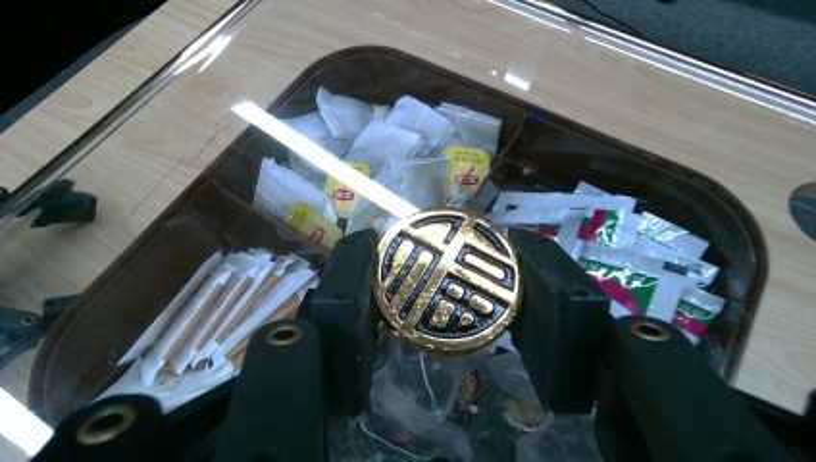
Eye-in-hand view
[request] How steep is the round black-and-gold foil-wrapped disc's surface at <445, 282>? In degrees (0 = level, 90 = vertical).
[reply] 4 degrees
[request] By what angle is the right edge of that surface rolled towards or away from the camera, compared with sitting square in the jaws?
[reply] towards the camera by 3 degrees
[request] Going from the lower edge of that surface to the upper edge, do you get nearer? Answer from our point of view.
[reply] nope
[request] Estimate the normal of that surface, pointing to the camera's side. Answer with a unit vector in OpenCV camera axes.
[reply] [-0.05, -0.39, -0.92]
